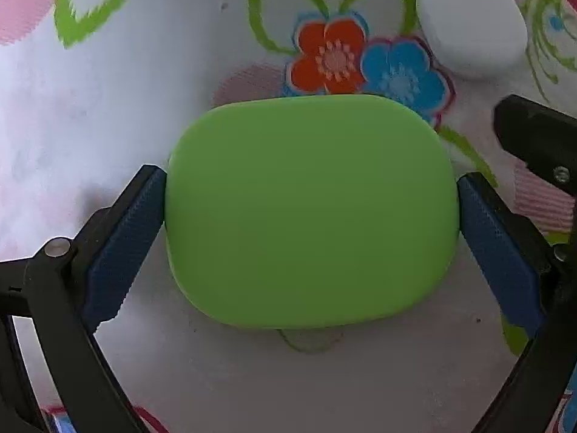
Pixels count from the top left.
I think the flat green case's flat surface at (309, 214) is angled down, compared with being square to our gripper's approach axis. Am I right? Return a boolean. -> false
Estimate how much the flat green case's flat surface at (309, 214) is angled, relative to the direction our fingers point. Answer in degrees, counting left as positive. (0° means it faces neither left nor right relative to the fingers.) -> 0
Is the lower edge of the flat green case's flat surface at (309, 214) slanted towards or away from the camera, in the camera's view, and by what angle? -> towards the camera by 1°
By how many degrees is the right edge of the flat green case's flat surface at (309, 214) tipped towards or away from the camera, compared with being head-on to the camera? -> 0°
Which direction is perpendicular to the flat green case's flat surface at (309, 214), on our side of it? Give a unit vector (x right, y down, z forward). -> [-0.05, -0.02, -1.00]
